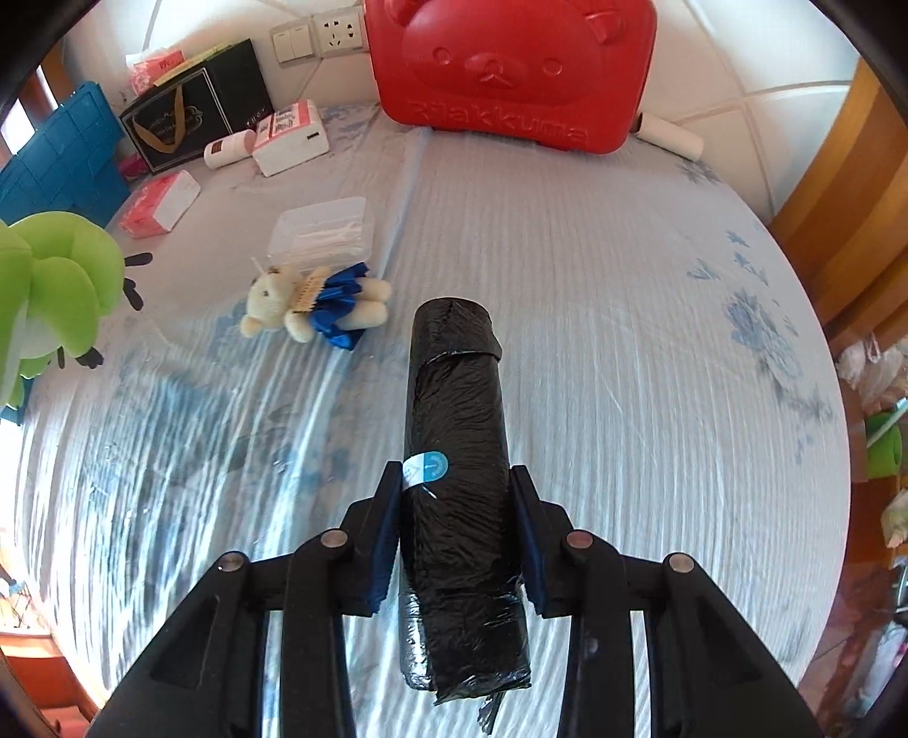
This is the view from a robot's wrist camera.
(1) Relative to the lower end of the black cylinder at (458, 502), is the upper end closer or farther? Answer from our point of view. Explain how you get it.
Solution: Ends: upper (452, 298); lower (463, 702)
Axis, lower to upper (right, down, forward): (-0.02, -0.81, 0.58)
Result: farther
